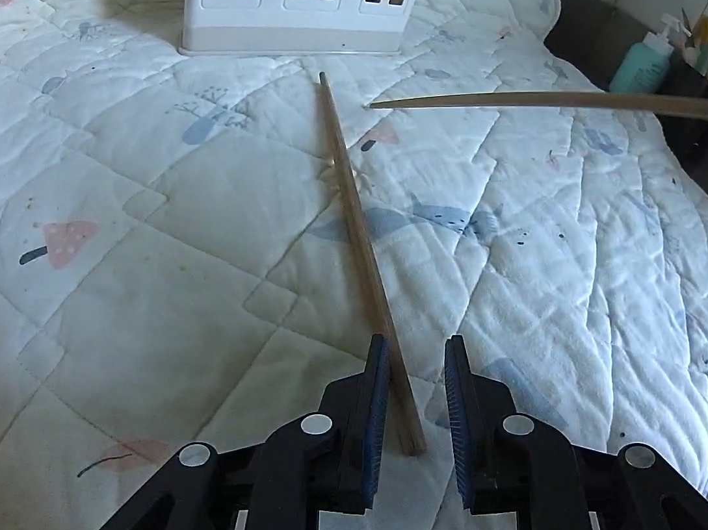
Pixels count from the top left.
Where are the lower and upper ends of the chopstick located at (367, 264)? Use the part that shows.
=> (422, 453) and (321, 72)
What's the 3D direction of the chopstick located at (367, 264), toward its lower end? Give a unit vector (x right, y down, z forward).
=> [0.19, 0.79, -0.58]
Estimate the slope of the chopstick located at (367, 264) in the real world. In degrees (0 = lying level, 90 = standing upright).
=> 1 degree
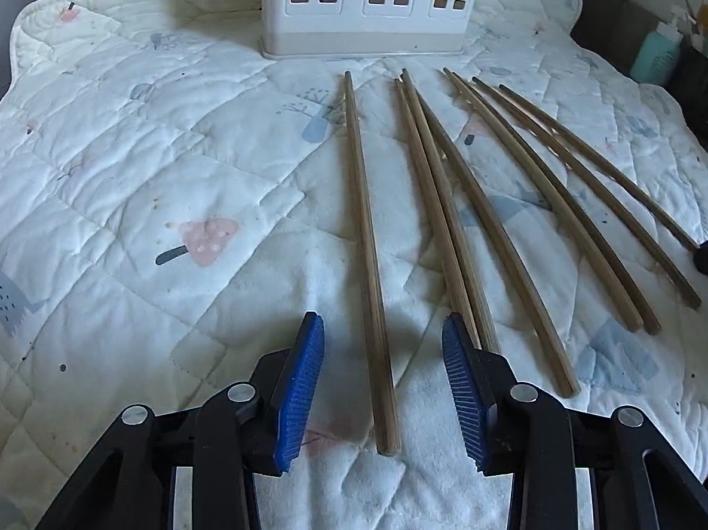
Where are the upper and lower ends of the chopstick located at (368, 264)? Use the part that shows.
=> (349, 72) and (391, 455)
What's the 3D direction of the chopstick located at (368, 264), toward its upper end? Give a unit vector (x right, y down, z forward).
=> [-0.07, -0.83, 0.56]
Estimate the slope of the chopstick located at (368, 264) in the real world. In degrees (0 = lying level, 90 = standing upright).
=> 1 degree
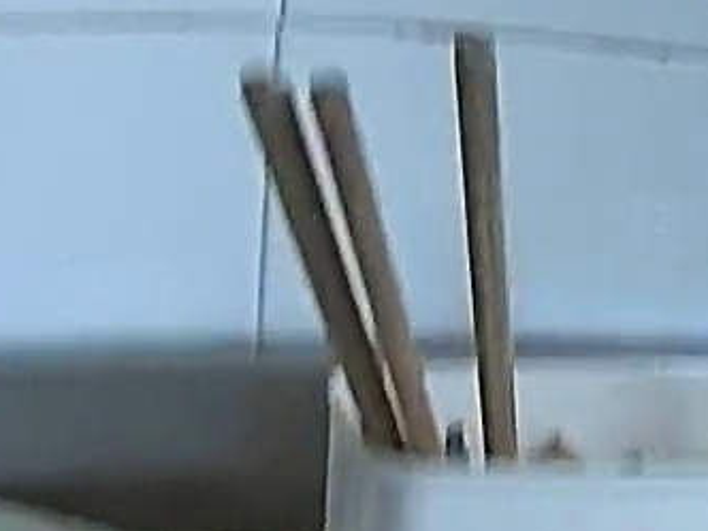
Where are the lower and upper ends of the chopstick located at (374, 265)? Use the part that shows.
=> (426, 457) and (323, 72)
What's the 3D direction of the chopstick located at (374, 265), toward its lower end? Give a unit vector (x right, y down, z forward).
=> [0.23, 0.80, 0.55]
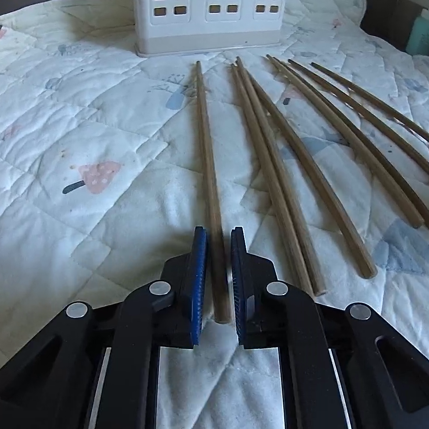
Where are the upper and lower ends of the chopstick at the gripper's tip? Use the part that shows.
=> (198, 61) and (225, 323)
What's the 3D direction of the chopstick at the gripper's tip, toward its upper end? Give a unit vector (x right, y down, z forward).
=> [-0.09, -0.81, 0.58]
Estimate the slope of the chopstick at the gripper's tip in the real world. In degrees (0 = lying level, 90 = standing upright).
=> 1 degree
